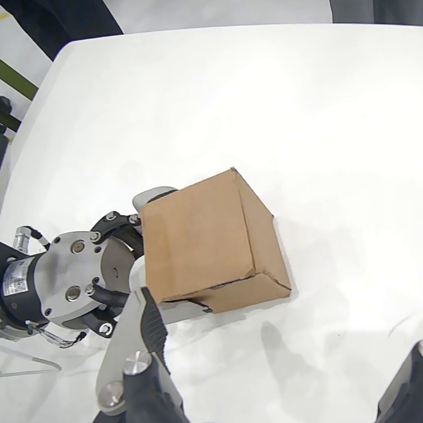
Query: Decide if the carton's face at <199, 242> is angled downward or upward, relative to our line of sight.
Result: up
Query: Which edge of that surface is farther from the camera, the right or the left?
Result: left
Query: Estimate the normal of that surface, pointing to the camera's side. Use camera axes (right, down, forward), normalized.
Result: x=-0.51, y=-0.36, z=-0.78
